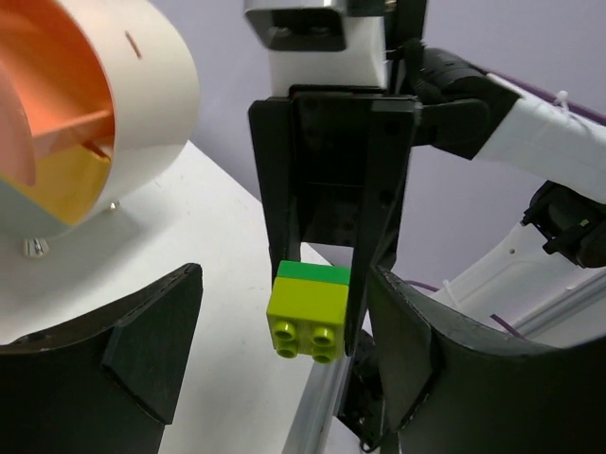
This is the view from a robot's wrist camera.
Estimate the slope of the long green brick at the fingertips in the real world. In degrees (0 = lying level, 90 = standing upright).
37 degrees

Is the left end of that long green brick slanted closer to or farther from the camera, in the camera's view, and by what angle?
Farther from the camera by 6 degrees

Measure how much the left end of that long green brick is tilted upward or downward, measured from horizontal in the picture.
Upward by 7 degrees

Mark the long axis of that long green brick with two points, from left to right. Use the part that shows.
278,268 and 349,276

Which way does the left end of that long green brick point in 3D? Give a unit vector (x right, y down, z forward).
(-0.98, -0.10, 0.15)

